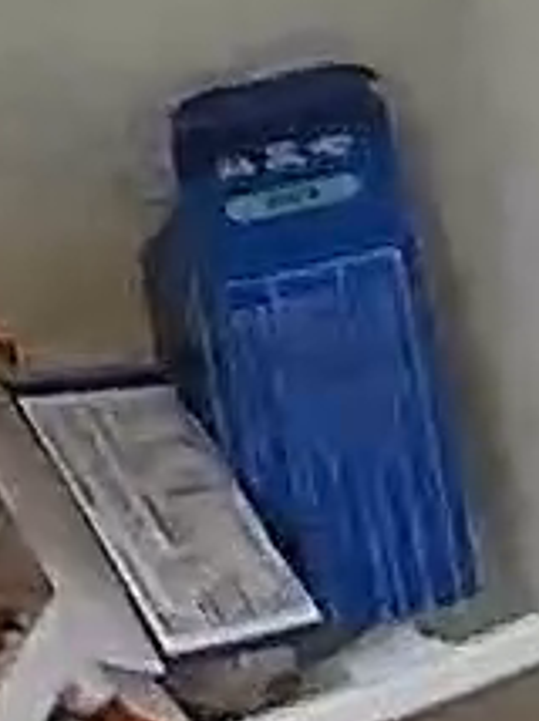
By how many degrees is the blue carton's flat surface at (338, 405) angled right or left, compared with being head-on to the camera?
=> 4° right
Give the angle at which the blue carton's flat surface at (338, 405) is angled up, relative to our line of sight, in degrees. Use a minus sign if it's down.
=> -17
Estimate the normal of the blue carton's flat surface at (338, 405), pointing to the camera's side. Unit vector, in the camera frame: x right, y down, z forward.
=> (0.03, 0.26, -0.96)
